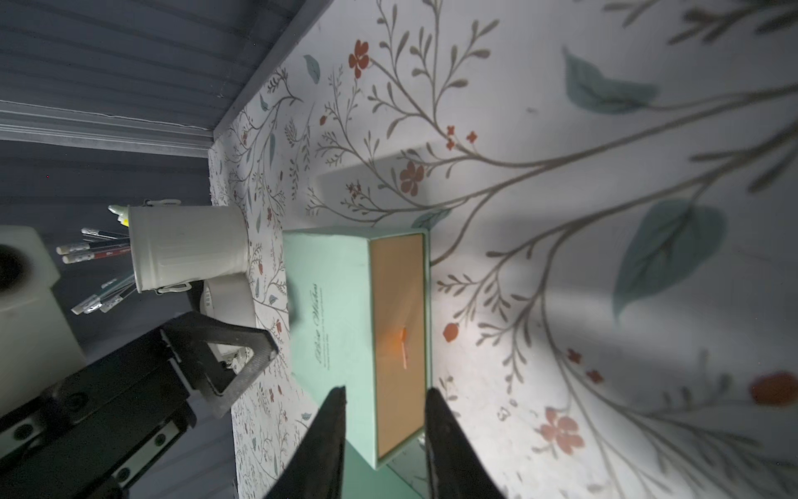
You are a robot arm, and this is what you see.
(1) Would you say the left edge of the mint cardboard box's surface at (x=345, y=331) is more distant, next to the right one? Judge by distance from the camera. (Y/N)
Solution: Y
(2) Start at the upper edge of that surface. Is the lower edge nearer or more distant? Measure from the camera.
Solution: more distant
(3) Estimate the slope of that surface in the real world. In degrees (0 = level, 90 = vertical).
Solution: 2 degrees
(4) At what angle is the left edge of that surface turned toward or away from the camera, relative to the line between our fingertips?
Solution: away by 47 degrees
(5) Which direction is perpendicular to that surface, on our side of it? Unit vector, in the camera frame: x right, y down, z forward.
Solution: [-0.71, 0.10, -0.69]
